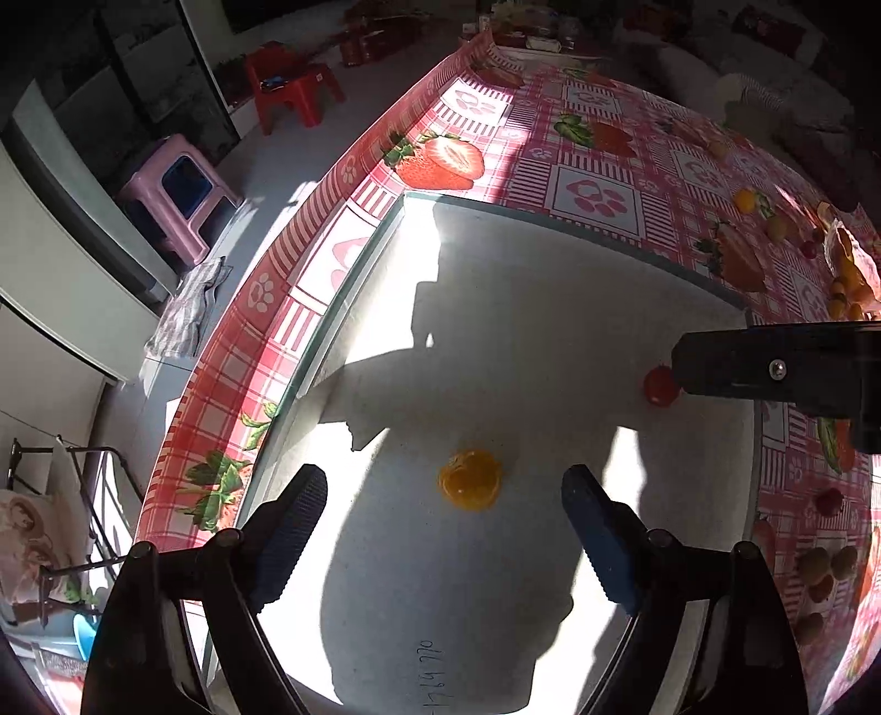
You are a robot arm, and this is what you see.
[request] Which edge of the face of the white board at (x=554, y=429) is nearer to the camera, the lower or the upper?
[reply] lower
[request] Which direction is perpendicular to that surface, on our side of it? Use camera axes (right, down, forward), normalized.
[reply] [-0.05, -0.42, -0.91]
